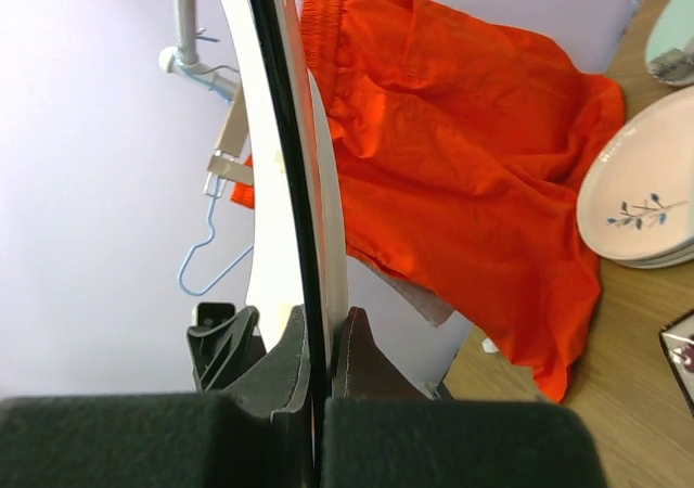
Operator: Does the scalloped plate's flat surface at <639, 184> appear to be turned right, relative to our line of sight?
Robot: No.
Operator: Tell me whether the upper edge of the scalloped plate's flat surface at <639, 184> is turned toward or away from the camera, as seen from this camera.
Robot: Away.
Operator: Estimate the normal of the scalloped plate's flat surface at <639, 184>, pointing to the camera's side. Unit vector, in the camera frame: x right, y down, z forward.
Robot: (-0.89, -0.39, -0.24)
